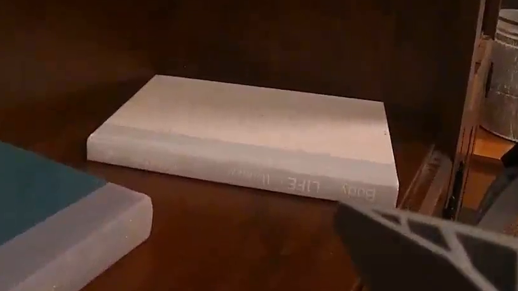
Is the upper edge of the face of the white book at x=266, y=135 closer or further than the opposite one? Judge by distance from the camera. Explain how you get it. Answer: Normal (right, down, forward): (0.09, -0.91, -0.39)
Result: Further
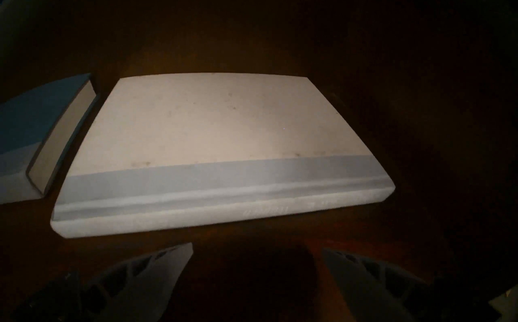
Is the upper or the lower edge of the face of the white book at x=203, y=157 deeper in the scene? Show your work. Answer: Normal (right, down, forward): (0.13, -0.72, -0.68)
Result: Upper
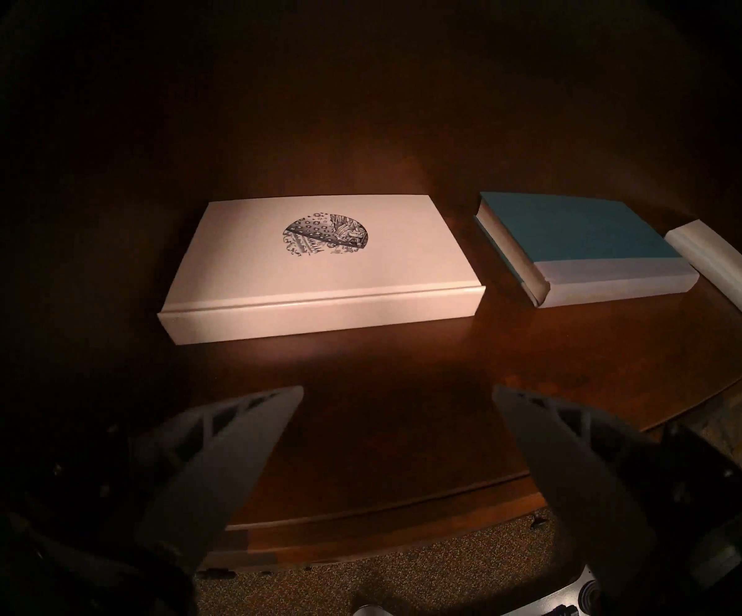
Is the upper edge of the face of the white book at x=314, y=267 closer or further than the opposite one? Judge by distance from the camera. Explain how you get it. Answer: Normal (right, down, forward): (0.05, -0.68, -0.73)
Result: Further
